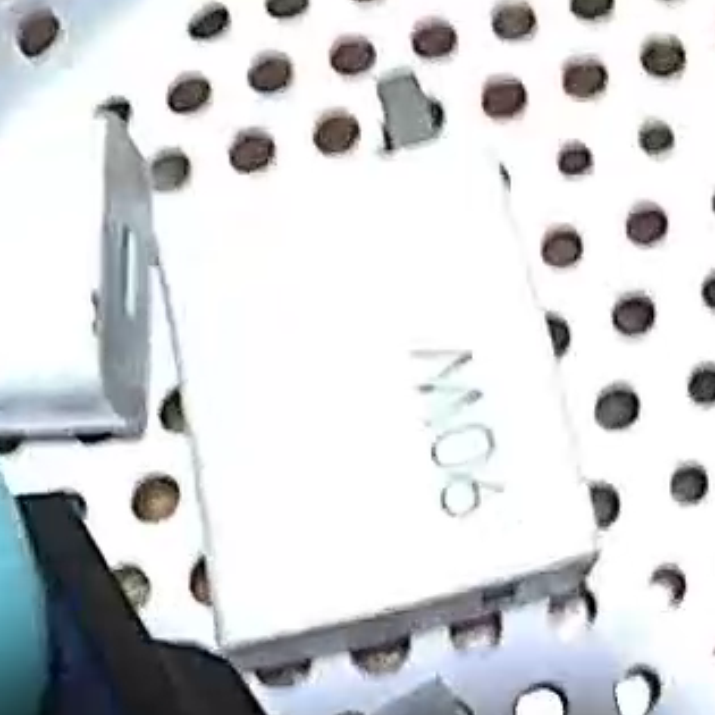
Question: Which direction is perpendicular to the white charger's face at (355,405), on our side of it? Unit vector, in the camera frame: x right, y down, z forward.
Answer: (-0.10, -0.31, -0.95)

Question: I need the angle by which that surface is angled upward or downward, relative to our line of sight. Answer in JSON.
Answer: {"direction": "up", "degrees": 16}

